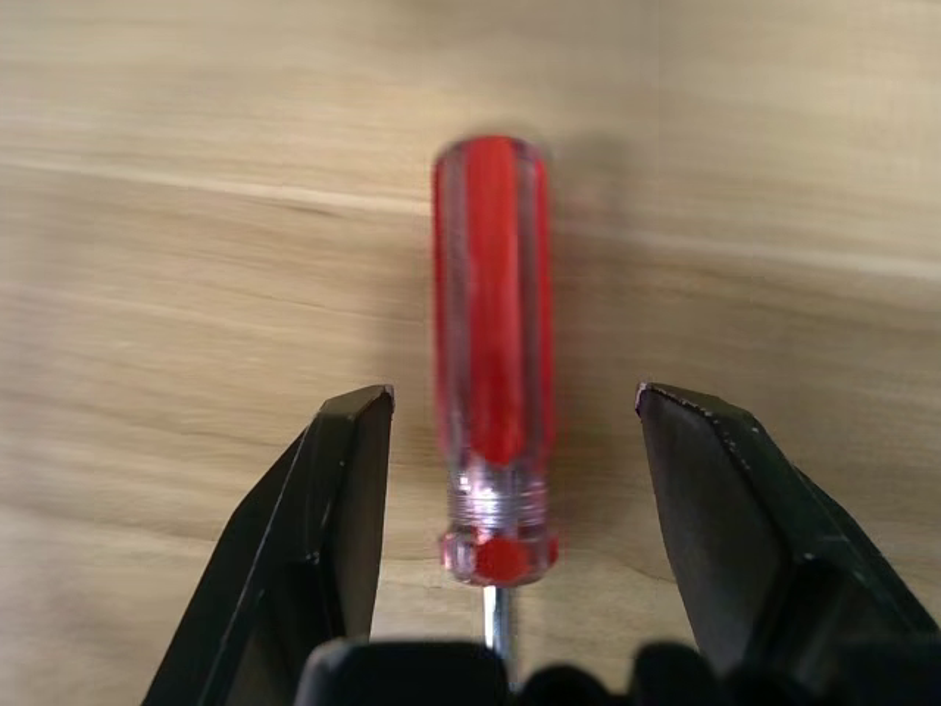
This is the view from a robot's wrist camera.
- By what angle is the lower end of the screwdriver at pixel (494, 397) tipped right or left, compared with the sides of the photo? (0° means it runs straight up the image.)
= 1 degree right.
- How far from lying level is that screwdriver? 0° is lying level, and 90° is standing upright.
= 3 degrees.
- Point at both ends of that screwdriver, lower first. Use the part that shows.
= (498, 675) and (490, 135)
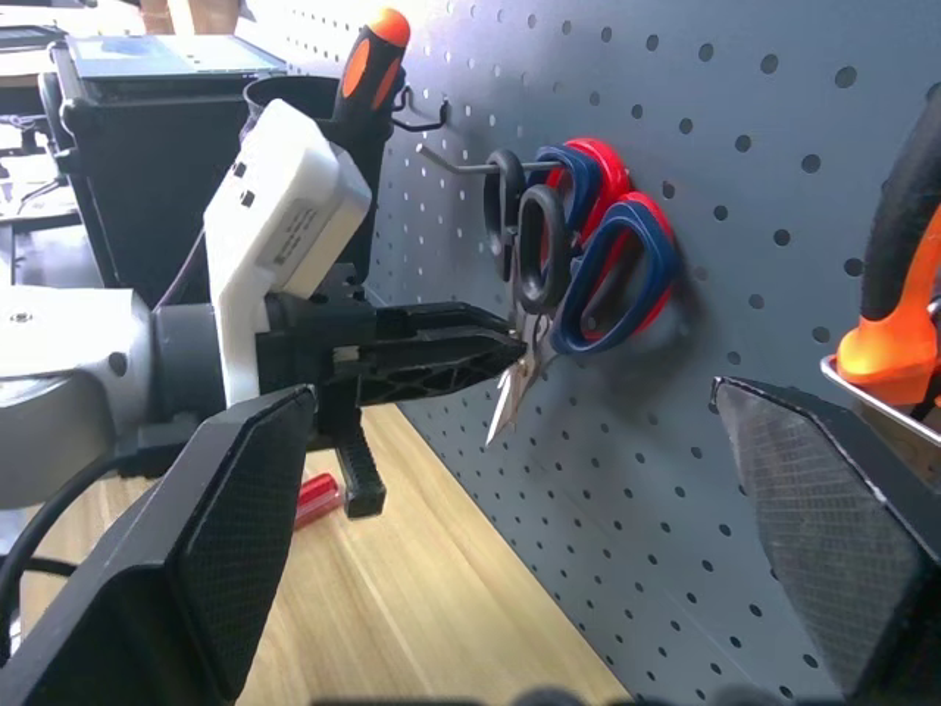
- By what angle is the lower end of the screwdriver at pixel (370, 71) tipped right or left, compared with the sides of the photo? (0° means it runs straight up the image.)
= 26 degrees left.
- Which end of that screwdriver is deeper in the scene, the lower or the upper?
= The lower end.
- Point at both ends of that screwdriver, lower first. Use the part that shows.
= (344, 126) and (399, 13)
